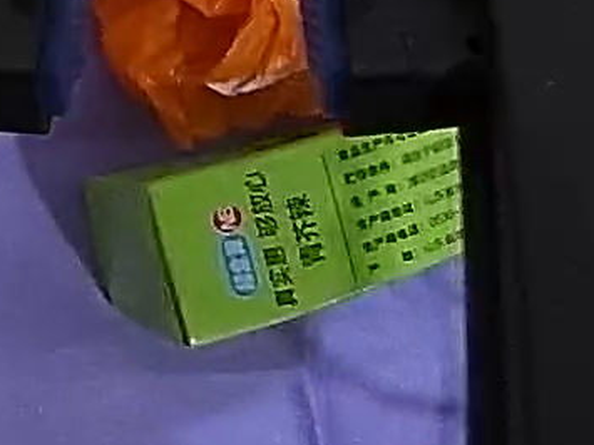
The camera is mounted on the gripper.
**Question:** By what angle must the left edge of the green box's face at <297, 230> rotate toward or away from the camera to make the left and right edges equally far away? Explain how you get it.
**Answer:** Normal (right, down, forward): x=0.40, y=0.11, z=-0.91
Result: Turn it away from the camera by 24 deg.

